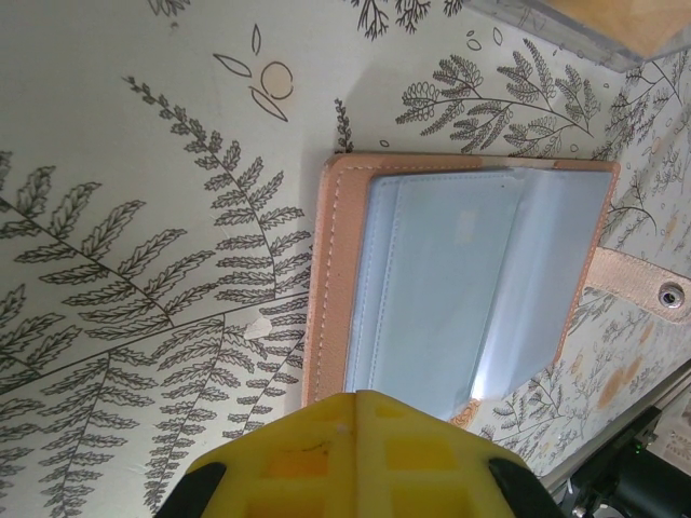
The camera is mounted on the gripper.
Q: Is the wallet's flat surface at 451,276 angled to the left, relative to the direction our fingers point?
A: no
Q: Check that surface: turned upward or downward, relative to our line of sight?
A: down
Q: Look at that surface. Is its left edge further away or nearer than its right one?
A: nearer
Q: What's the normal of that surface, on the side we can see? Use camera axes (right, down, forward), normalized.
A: [0.57, 0.33, -0.75]
